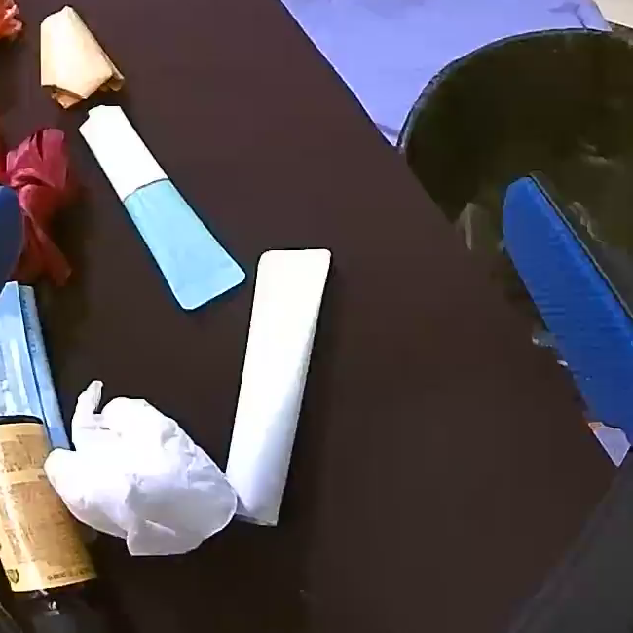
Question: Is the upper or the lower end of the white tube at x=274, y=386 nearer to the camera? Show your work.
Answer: Ends: upper x=299, y=246; lower x=246, y=523
Axis, lower to upper (right, down, forward): (0.11, -0.85, 0.51)
Result: lower

